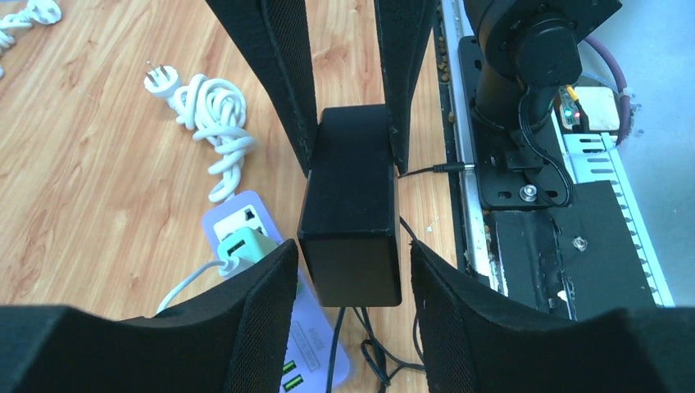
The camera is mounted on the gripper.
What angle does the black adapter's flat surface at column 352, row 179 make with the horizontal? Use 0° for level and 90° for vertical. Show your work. Normal (right, down, forward): (-0.14, -0.66, -0.74)
Up: (-0.12, -0.47, -0.88)
Result: 14°
